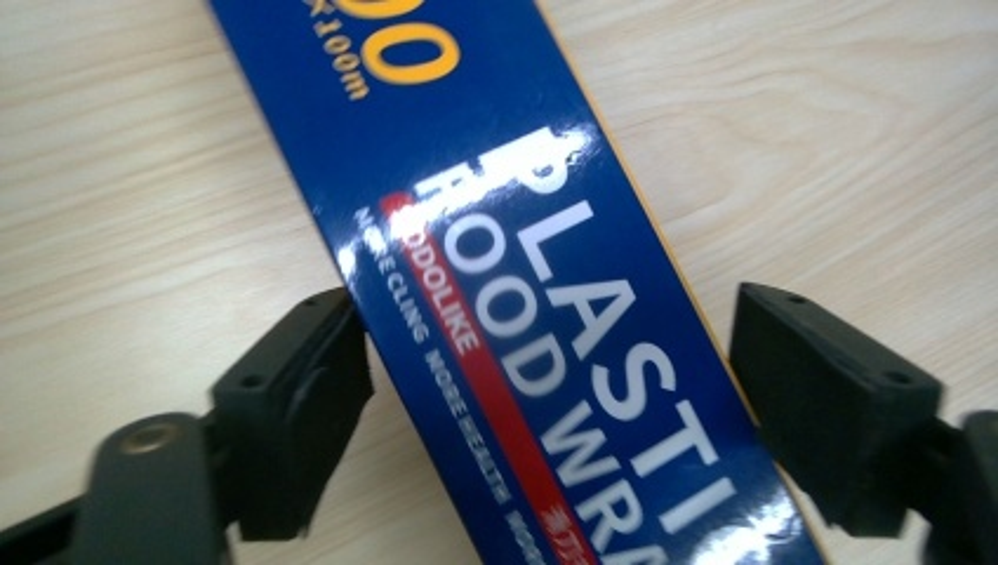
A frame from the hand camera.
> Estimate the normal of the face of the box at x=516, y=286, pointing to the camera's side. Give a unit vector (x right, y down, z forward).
[0.09, -0.07, -0.99]
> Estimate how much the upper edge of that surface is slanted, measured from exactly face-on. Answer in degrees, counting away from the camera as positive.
4
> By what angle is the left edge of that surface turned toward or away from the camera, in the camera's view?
Toward the camera by 7°.
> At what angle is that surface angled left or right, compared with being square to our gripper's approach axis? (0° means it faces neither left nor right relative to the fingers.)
Right by 6°.
